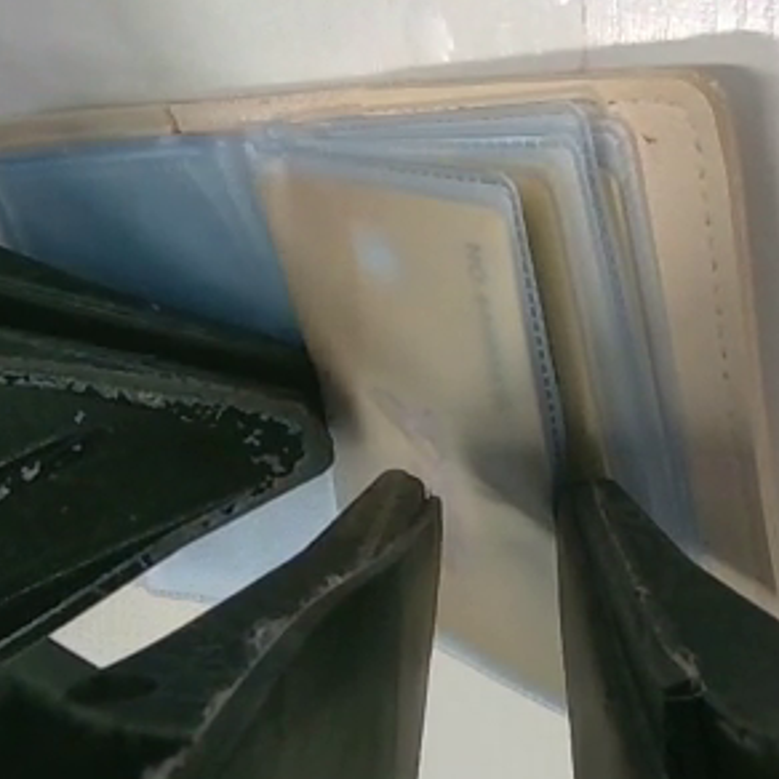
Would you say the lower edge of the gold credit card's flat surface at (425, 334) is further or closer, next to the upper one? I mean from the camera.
Further

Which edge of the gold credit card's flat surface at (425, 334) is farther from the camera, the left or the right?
Left

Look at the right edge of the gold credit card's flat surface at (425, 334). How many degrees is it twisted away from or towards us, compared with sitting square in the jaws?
36 deg towards

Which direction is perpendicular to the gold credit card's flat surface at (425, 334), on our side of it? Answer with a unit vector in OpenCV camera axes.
x=-0.67, y=0.44, z=-0.60

